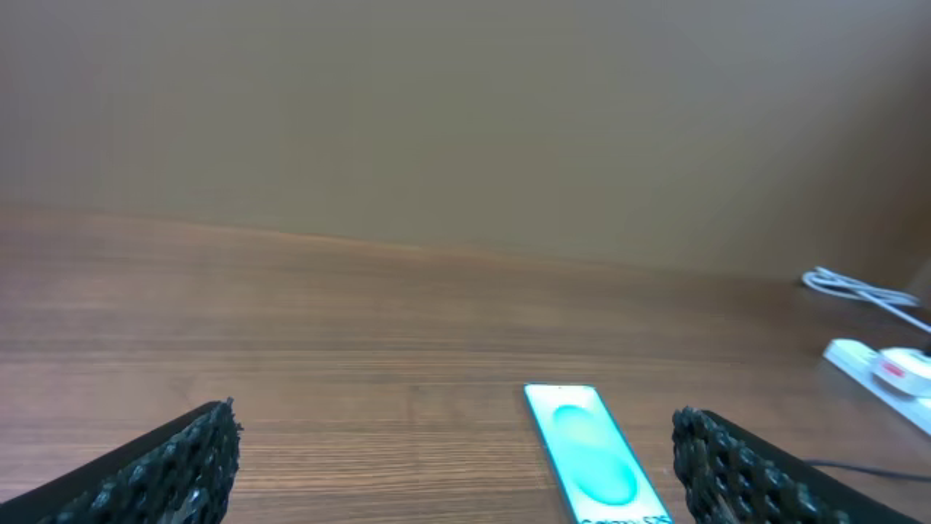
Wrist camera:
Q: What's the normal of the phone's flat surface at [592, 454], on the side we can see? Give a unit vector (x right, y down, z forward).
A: x=0.18, y=-0.89, z=-0.43
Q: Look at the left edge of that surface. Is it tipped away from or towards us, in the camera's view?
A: Towards us.
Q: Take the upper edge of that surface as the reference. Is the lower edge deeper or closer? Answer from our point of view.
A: Closer.
